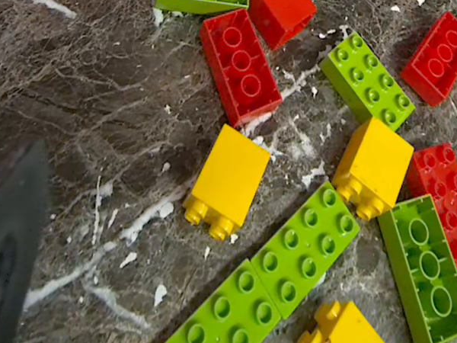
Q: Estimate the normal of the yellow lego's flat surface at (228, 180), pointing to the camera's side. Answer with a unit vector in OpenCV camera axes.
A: x=0.23, y=-0.21, z=-0.95
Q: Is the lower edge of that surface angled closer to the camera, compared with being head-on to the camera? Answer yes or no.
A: yes
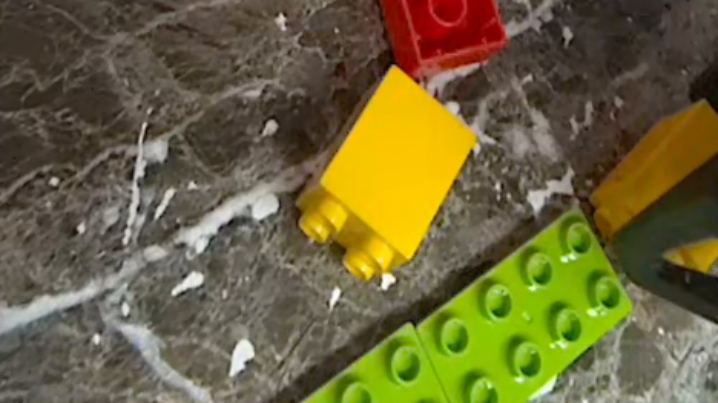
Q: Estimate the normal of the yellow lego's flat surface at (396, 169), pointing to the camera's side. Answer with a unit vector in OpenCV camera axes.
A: x=0.27, y=-0.17, z=-0.95
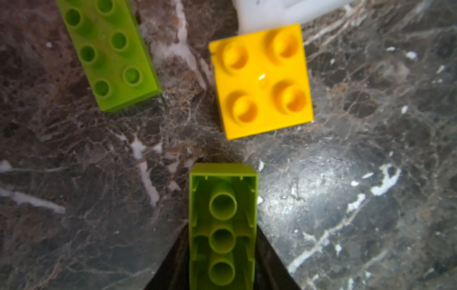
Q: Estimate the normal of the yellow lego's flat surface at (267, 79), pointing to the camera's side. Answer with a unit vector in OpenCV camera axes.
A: x=0.05, y=0.15, z=-0.99
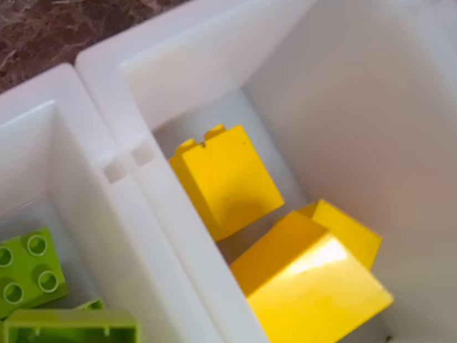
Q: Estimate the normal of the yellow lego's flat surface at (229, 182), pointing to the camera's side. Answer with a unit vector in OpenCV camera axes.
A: x=0.44, y=-0.33, z=-0.84
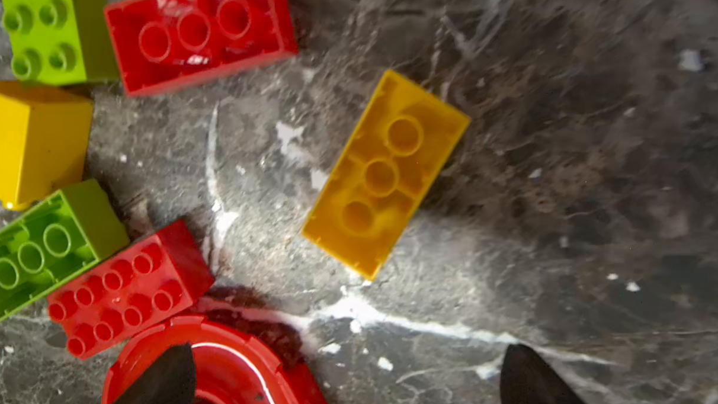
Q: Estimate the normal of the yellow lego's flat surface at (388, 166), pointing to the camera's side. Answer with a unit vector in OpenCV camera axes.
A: x=-0.20, y=0.29, z=-0.94
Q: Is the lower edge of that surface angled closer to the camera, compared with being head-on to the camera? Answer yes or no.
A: no
